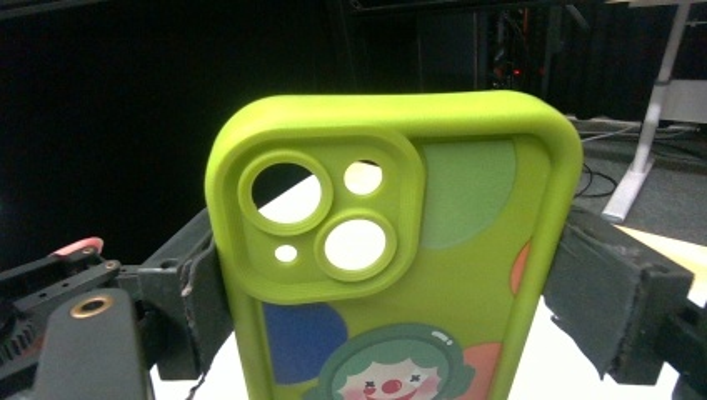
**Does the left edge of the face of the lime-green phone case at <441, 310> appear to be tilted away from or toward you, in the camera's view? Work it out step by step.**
Normal (right, down, forward): x=0.10, y=0.41, z=-0.90
Result: toward

